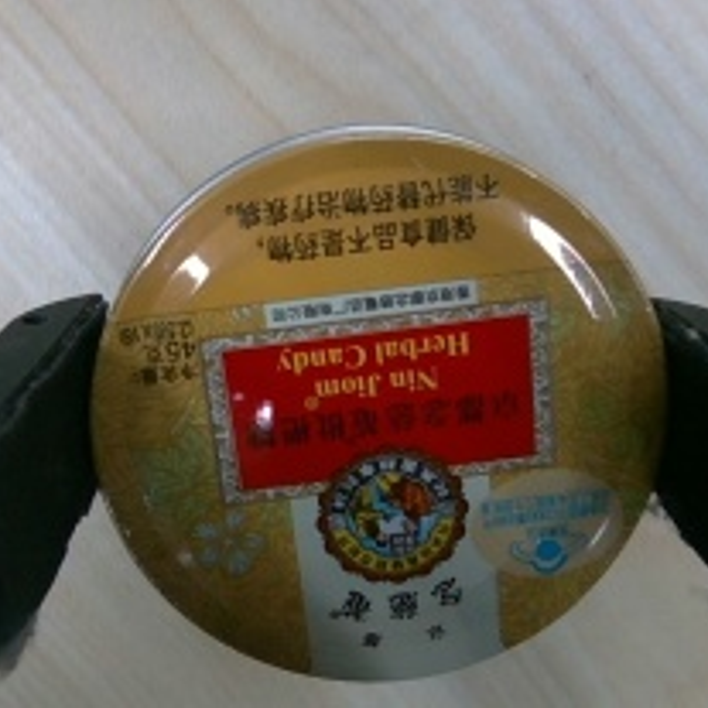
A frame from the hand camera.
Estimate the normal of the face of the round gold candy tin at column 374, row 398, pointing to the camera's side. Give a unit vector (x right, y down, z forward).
x=0.11, y=0.25, z=-0.96
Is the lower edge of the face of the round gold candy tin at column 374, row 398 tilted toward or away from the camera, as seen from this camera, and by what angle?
18 degrees away from the camera.
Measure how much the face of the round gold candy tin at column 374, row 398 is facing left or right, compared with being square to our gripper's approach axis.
3 degrees right.
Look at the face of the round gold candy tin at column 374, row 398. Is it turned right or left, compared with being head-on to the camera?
Right.
